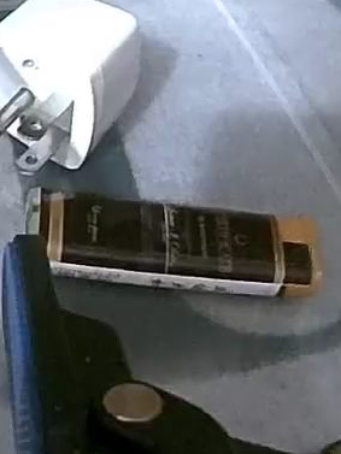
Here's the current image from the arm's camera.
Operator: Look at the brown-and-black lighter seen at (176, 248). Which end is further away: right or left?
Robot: the right end
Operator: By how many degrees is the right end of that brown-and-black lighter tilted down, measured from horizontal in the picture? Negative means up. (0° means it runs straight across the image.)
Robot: 7
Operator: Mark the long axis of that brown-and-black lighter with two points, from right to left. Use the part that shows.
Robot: (321, 264) and (32, 228)
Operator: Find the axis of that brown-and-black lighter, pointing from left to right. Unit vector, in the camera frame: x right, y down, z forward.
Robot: [0.95, 0.14, 0.28]
